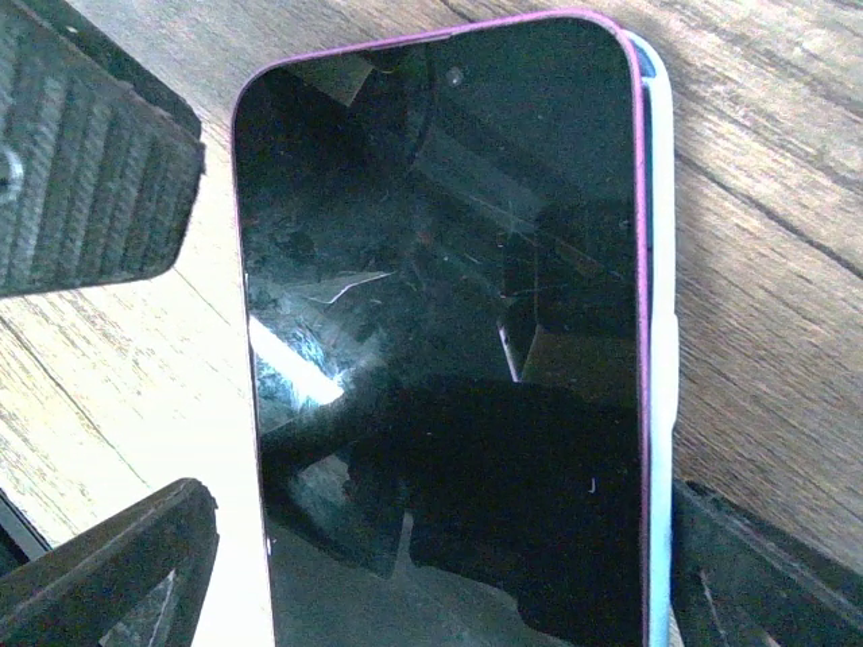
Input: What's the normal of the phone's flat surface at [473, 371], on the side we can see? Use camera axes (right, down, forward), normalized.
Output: (-0.35, 0.08, -0.93)
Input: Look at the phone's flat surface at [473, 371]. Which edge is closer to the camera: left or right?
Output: right
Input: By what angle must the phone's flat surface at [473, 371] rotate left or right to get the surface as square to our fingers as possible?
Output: turn it 21° right
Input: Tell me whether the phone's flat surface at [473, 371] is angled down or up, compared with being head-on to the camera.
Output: down
